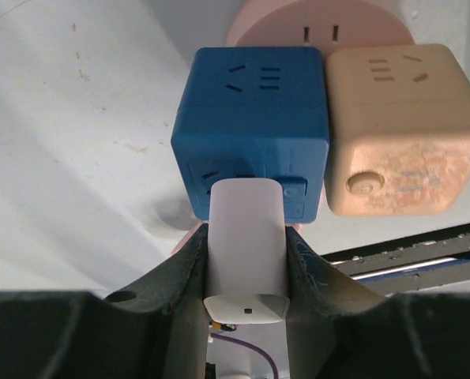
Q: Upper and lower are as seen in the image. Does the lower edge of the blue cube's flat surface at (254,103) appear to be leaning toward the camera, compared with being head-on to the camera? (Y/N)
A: Y
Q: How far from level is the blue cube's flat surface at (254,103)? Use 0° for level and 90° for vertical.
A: 84°
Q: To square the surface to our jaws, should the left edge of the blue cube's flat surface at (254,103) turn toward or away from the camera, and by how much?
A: Turn it toward the camera by 2°
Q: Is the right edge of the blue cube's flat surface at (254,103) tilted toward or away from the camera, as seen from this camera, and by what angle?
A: Toward the camera by 3°
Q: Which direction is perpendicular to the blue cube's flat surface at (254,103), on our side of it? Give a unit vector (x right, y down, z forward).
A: [-0.08, -0.57, -0.82]
